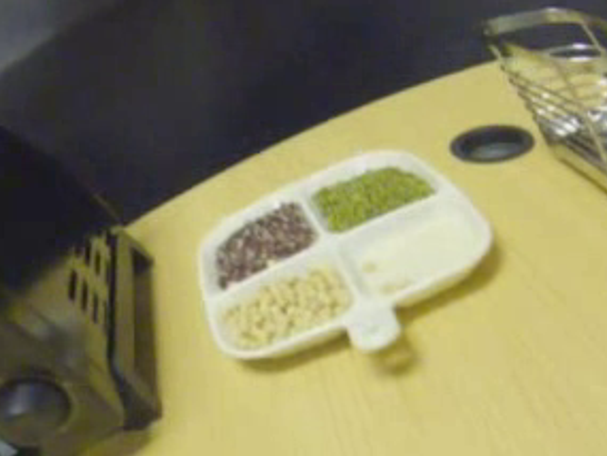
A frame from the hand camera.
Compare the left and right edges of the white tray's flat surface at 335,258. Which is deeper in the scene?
The left edge.

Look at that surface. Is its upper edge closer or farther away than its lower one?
Farther away.

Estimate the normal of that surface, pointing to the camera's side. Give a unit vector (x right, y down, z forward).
x=-0.48, y=-0.71, z=-0.51

